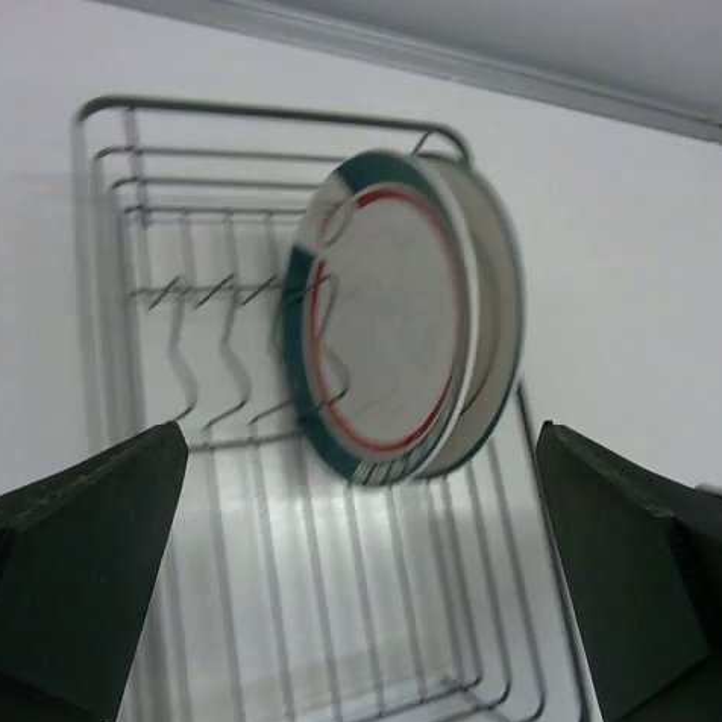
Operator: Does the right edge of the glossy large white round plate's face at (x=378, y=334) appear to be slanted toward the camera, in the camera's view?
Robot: Yep.
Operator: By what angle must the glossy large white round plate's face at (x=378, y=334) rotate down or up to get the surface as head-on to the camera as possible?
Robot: Turn it down by 4°.
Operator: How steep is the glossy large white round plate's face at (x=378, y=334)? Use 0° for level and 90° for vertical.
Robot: 75°.
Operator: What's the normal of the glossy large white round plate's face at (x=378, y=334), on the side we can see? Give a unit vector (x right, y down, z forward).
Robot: (-0.81, -0.01, -0.59)
